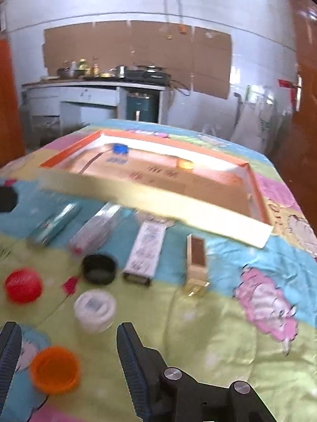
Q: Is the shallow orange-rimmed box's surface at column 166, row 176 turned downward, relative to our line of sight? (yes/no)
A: no
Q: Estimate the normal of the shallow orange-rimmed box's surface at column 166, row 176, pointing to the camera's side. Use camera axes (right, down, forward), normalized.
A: [0.19, -0.86, -0.48]
